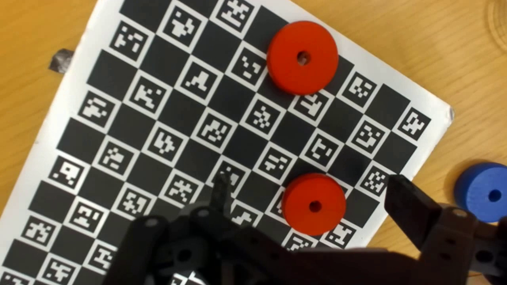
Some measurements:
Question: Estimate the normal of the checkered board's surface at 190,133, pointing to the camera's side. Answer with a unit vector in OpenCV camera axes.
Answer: x=0.07, y=0.21, z=-0.98

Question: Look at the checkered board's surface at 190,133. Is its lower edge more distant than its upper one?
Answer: Yes

